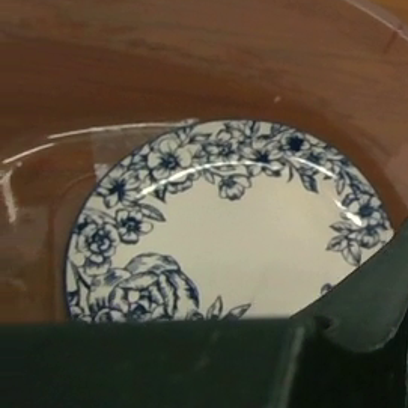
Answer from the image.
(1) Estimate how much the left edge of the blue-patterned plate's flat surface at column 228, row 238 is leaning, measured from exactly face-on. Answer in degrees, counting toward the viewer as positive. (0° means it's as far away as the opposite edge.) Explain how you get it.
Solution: Normal (right, down, forward): [0.09, -0.40, -0.91]
Result: 7
